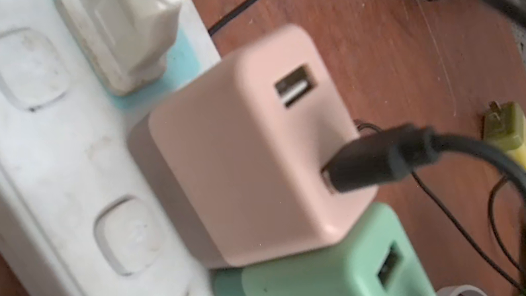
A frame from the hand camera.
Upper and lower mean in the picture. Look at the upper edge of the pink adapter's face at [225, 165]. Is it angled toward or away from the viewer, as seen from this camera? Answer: Toward
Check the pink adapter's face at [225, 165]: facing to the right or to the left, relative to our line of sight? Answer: Left
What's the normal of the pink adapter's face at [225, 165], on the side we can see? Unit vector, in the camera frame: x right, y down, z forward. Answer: [-0.51, 0.36, -0.78]
